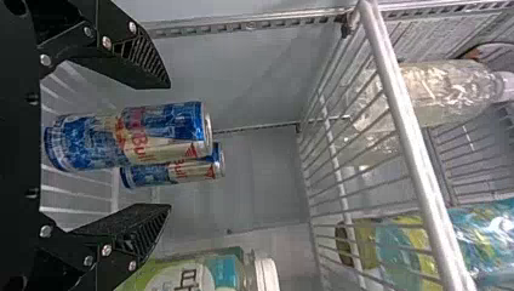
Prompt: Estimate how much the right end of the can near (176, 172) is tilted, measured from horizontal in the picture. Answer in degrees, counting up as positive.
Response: 7

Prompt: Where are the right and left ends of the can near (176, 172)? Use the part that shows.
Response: (225, 166) and (121, 179)

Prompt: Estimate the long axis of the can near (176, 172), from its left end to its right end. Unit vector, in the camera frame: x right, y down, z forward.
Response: (0.99, -0.12, 0.04)

